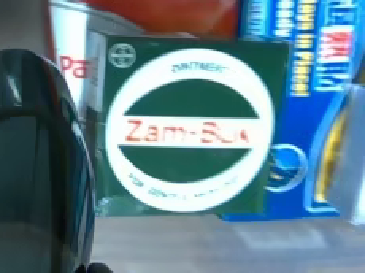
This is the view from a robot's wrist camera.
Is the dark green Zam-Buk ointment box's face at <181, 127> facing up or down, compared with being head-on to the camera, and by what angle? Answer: down by 16°
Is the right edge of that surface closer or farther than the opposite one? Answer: farther
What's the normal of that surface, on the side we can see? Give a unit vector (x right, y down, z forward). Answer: (0.32, 0.28, -0.90)
